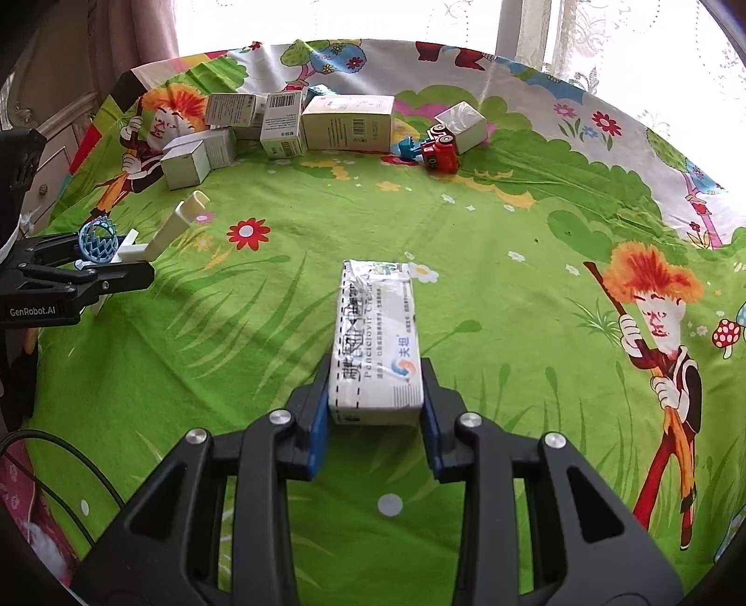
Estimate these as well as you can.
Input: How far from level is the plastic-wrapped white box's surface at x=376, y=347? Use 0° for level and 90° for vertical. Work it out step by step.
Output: Normal (right, down, forward): (0.02, -0.64, -0.77)
Up: (0.03, -0.61, -0.79)
Result: 2°.
